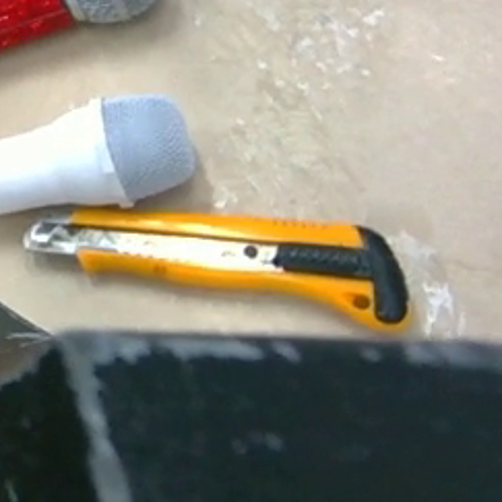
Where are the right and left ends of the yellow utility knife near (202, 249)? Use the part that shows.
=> (410, 272) and (24, 230)
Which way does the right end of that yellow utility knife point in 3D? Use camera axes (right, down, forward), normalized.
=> x=0.99, y=0.06, z=-0.15
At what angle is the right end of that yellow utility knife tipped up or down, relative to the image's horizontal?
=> Down by 6 degrees
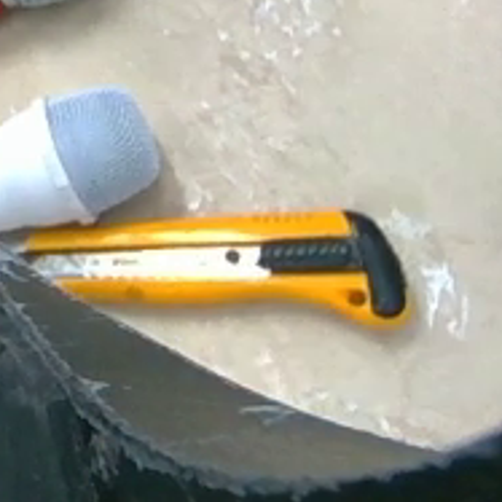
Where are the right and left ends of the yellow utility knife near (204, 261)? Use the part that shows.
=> (405, 259) and (22, 263)
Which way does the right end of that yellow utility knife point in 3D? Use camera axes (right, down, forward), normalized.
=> x=0.99, y=-0.05, z=-0.15
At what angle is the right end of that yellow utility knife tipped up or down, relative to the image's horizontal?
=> Up by 1 degree
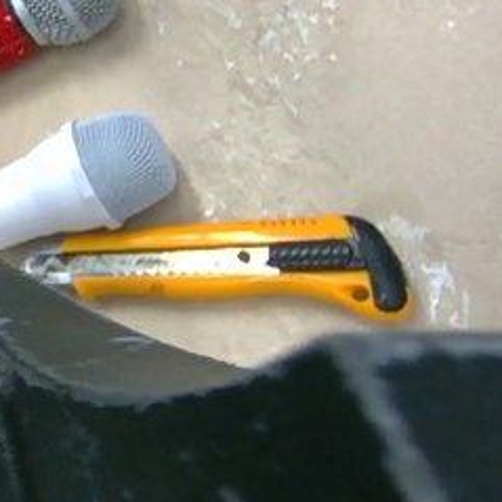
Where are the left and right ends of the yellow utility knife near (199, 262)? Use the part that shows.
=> (24, 267) and (403, 256)
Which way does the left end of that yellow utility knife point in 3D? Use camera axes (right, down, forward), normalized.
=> x=-0.98, y=0.09, z=0.19
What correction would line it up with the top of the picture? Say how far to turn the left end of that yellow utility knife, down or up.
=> Turn it up by 2 degrees
